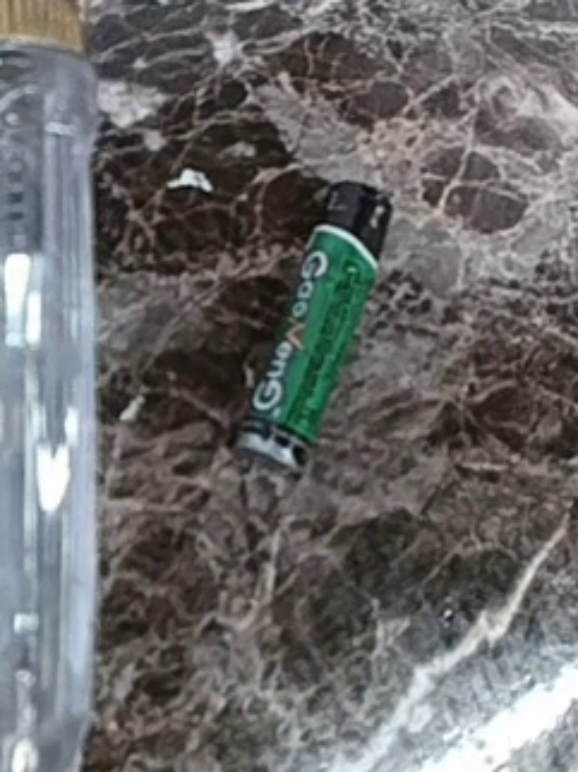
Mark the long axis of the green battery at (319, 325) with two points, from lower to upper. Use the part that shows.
(265, 462) and (368, 186)
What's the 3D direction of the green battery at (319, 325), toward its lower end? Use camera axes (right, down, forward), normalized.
[-0.36, 0.89, -0.28]
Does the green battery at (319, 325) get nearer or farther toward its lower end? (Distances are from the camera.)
Nearer.
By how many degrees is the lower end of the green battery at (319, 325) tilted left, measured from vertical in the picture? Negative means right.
20
